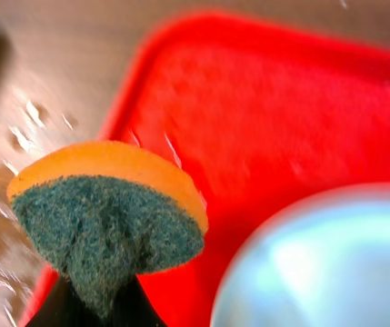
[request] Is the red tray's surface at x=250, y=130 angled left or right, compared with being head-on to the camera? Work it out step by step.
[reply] Normal (right, down, forward): [0.10, -0.18, -0.98]
Result: Right.
